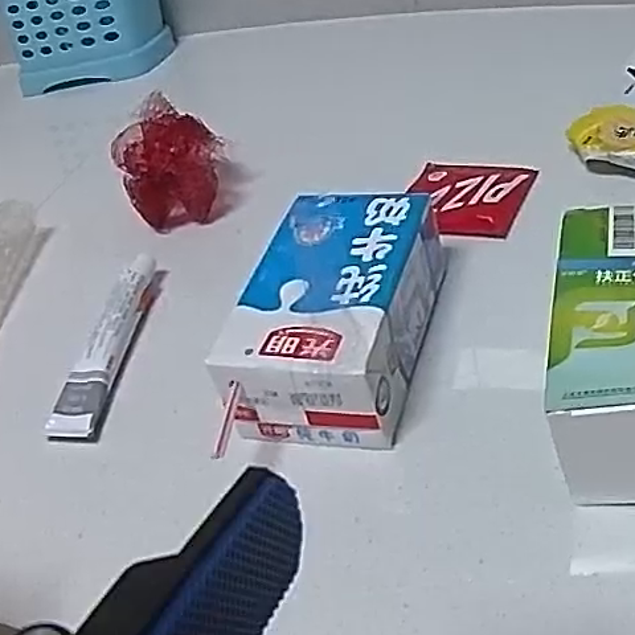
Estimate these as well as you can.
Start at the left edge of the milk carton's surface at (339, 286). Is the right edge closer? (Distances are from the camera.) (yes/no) Yes.
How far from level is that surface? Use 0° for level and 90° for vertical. 2 deg.
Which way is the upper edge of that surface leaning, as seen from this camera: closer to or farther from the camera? Farther.
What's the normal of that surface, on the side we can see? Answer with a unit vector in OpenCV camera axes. (-0.28, -0.74, -0.62)
